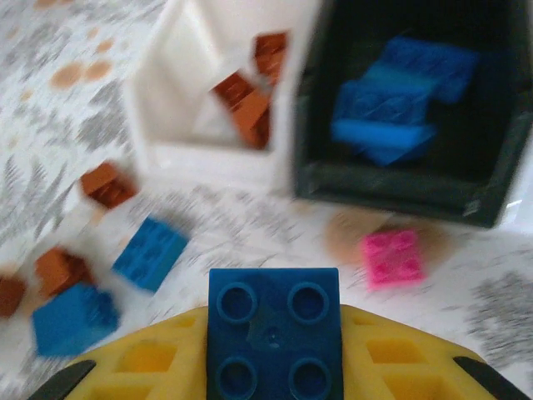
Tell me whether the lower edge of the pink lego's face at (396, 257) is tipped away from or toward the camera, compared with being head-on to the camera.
Toward.

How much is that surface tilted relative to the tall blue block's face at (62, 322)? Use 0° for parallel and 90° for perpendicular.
3°.

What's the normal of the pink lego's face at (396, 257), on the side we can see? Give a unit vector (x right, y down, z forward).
[-0.22, -0.36, -0.91]

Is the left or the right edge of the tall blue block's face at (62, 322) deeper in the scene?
Left.

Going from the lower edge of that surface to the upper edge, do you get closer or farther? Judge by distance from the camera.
Farther.

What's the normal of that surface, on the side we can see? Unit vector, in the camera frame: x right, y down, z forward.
[-0.23, -0.42, -0.88]

